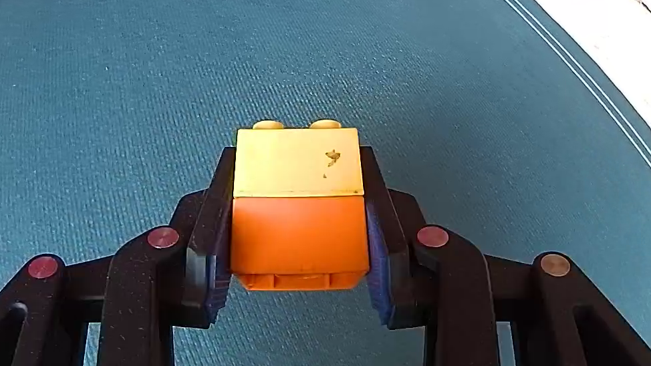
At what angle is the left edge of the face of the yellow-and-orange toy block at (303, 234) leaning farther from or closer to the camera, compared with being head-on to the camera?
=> 2° closer
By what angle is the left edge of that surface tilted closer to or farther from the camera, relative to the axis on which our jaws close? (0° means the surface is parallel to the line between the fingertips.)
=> 1° closer
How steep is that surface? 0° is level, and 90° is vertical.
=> 24°
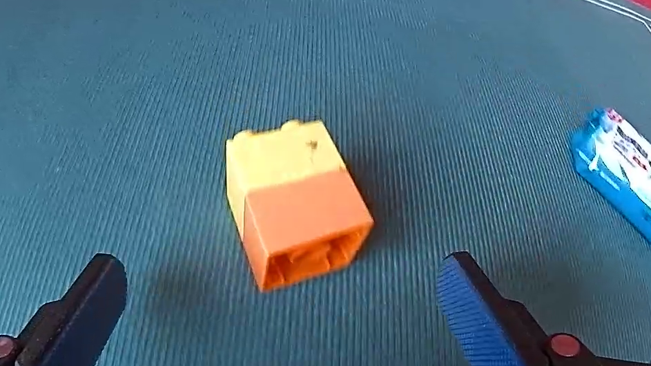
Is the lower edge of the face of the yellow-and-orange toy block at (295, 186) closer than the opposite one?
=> Yes
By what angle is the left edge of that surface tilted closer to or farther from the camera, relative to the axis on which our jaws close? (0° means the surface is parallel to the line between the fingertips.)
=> 4° closer
